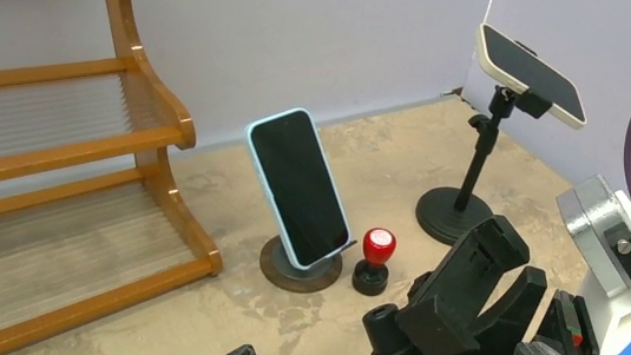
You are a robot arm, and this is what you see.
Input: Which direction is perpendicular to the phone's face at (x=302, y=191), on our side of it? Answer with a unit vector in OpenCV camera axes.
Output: [0.56, -0.03, -0.83]
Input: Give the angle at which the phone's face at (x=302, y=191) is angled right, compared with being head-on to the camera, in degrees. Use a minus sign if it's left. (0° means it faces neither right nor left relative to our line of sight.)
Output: 33
